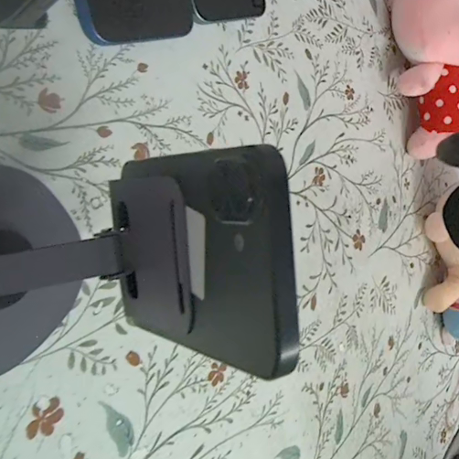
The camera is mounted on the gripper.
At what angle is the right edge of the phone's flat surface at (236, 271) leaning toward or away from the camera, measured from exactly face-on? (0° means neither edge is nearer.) Toward the camera by 66°.
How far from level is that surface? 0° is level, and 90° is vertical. 66°.
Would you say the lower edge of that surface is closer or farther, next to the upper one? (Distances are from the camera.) Farther.
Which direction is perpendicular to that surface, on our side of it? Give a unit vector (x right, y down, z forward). [-0.90, 0.16, -0.40]
